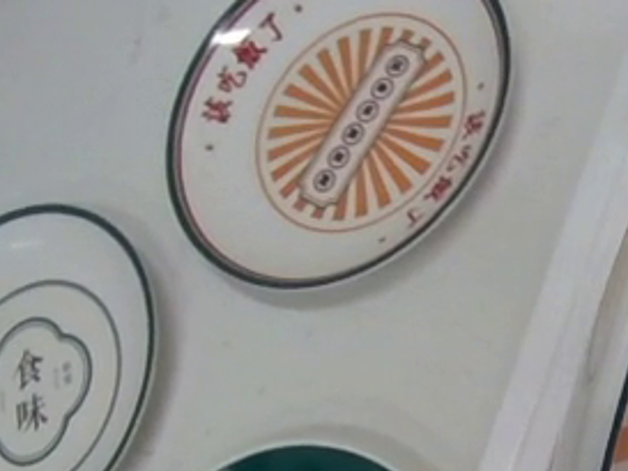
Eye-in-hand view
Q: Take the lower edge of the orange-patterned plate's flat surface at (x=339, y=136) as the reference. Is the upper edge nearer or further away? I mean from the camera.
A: further away
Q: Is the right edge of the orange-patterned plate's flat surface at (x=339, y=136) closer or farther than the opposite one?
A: closer
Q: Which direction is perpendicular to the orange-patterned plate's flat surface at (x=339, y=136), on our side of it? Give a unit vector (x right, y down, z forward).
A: [-0.52, -0.45, -0.72]
